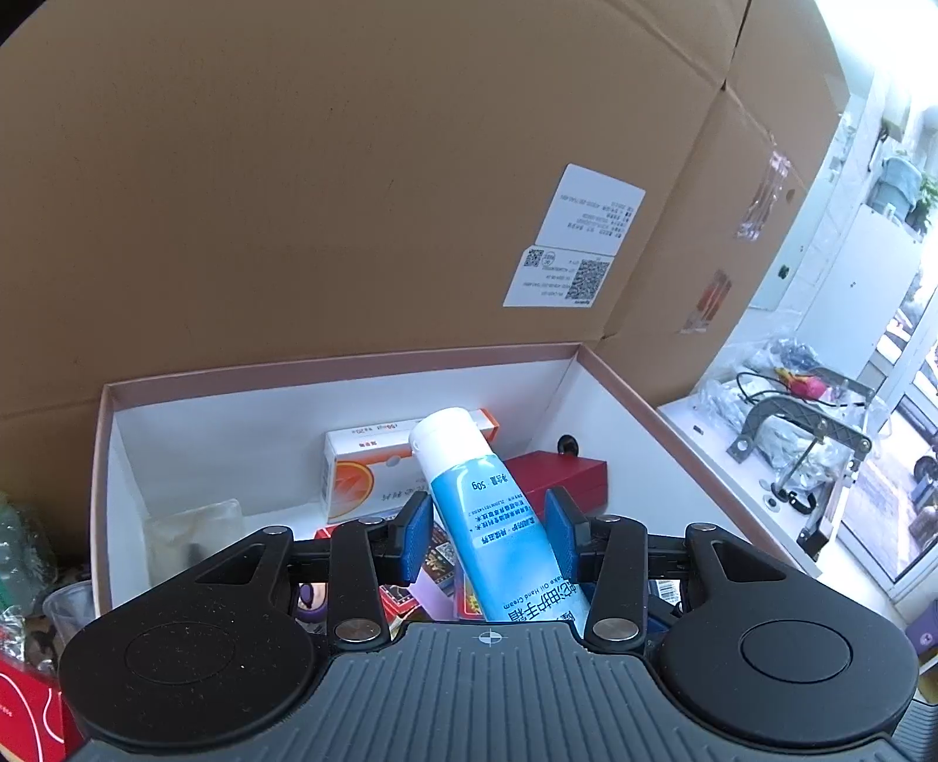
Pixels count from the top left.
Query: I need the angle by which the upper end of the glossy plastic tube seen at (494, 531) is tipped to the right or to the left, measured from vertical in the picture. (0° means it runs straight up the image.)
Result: left by 29°
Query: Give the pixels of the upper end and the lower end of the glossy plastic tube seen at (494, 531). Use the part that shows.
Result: (432, 414) and (559, 646)
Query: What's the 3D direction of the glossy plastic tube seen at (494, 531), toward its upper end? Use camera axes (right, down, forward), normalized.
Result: x=-0.46, y=-0.80, z=0.38
